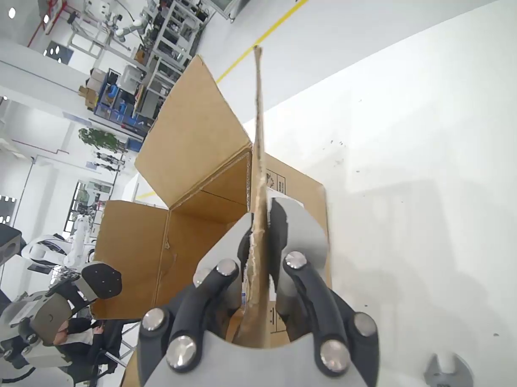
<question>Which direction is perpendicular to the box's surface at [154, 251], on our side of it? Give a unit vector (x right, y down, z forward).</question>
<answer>[0.55, -0.23, -0.80]</answer>
